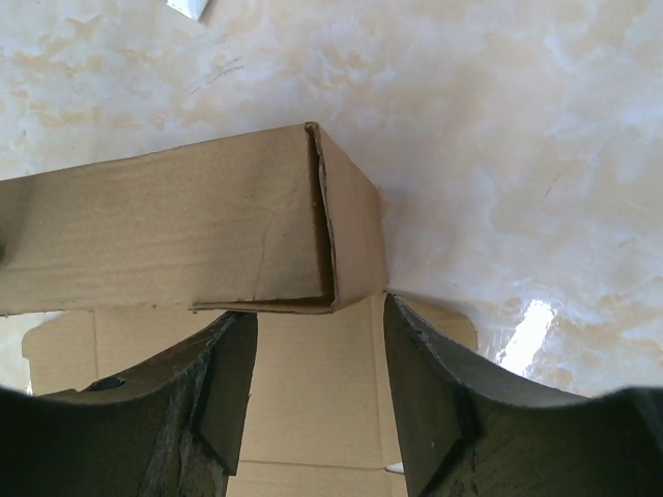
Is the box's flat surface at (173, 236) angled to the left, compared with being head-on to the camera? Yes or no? yes
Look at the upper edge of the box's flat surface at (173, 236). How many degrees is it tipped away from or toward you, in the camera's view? 6 deg away
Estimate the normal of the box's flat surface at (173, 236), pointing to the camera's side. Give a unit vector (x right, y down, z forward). x=-0.29, y=-0.06, z=-0.95
